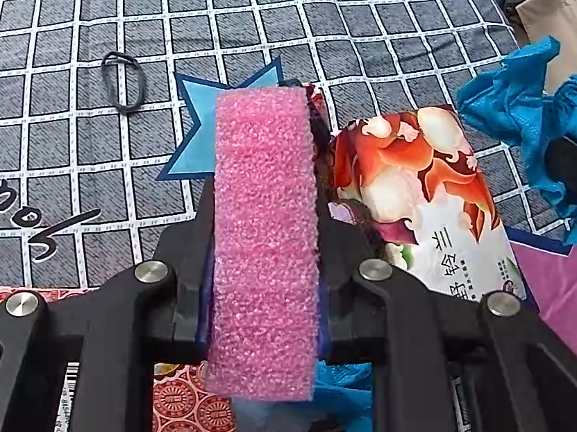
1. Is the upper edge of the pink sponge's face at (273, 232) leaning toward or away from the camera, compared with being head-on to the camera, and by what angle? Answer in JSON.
{"direction": "away", "degrees": 11}
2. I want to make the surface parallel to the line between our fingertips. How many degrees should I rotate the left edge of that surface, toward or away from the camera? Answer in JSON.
{"turn": "toward", "degrees": 1}
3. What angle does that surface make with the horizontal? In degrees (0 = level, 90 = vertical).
9°
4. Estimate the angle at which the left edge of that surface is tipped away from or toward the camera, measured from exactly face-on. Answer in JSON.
{"direction": "toward", "degrees": 2}
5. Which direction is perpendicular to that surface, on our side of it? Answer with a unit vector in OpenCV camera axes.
(0.06, -0.23, -0.97)
